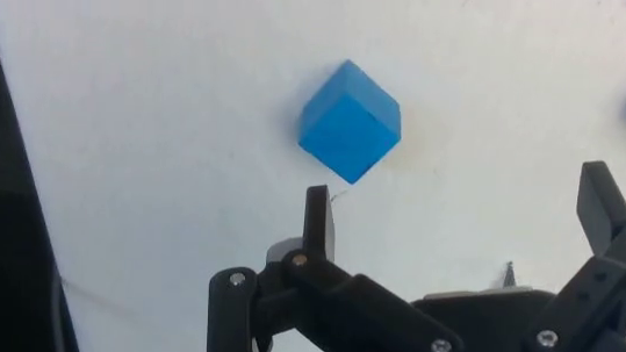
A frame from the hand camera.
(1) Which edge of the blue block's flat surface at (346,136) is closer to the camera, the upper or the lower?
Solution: the upper edge
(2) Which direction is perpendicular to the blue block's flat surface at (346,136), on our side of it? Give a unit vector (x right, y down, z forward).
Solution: (-0.09, 0.52, -0.85)
